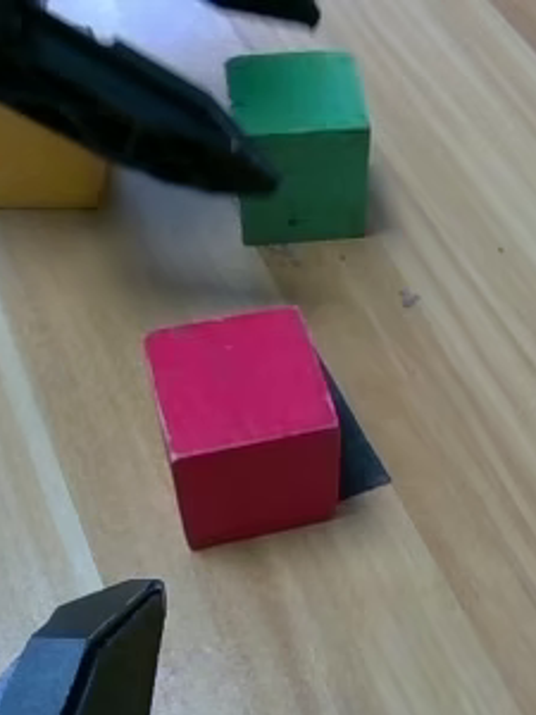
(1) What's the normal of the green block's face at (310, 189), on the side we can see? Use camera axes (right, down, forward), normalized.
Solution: x=0.10, y=0.73, z=-0.67
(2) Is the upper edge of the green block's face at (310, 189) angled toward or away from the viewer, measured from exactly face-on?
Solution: toward the viewer
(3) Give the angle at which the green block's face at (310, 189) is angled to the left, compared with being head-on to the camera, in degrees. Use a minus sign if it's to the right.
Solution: -9
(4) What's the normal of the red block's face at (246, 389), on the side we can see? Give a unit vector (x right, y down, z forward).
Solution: x=-0.04, y=-0.65, z=-0.76
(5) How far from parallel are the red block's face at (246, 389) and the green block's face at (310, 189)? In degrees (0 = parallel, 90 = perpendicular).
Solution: 88°
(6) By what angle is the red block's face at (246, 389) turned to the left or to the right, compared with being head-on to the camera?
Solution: 4° to the left
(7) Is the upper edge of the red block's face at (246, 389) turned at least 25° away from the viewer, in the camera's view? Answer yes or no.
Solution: yes
